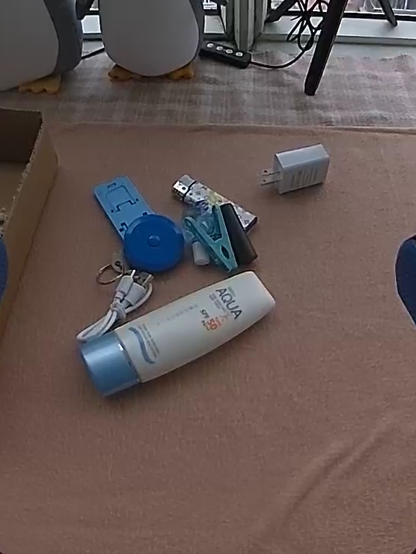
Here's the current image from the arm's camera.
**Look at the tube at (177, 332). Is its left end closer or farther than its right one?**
Closer

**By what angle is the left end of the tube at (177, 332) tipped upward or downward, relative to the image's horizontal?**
28 degrees down

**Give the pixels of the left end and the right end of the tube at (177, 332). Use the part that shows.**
(88, 376) and (264, 283)

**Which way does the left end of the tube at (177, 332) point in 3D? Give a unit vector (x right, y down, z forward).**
[-0.84, 0.46, -0.30]

